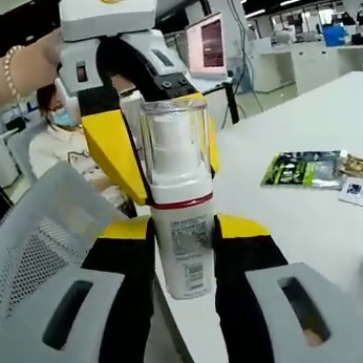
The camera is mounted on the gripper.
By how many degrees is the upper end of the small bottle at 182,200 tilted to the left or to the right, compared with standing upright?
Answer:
right by 13°
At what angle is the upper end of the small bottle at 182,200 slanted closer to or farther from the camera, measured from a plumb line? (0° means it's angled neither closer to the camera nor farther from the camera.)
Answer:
farther by 12°
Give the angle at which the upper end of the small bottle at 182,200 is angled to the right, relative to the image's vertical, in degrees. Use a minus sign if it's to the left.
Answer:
-6
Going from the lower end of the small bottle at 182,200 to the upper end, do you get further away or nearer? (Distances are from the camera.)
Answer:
nearer
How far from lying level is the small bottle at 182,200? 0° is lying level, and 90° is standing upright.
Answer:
72°
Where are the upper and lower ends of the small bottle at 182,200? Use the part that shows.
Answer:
173,100 and 192,298
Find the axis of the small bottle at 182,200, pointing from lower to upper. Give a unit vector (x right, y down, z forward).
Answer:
[-0.09, -0.95, -0.30]
